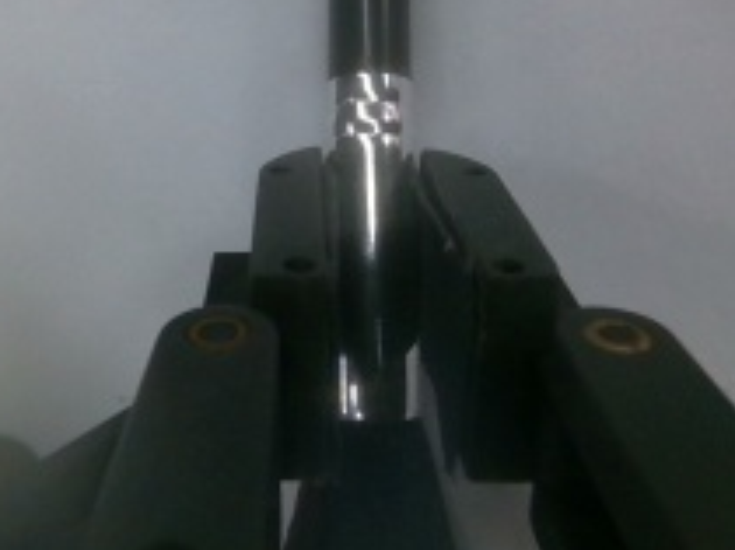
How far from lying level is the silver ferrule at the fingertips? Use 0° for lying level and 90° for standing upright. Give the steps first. Ends: upper <368, 74>; lower <380, 419>
Axis, lower to upper (right, down, forward): [-0.03, -0.99, -0.10]
Up: [-0.10, -0.01, -0.99]
Result: 6°
